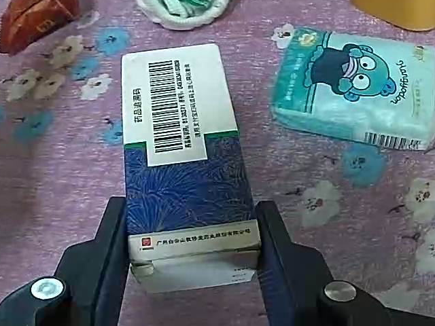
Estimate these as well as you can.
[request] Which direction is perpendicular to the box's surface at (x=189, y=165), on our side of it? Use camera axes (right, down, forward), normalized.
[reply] x=-0.01, y=-0.48, z=-0.87
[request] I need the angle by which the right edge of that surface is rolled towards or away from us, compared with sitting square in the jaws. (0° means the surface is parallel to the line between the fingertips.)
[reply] 4° towards.
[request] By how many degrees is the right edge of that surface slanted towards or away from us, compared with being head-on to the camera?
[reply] 4° towards.
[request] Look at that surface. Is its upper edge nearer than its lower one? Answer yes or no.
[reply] No.
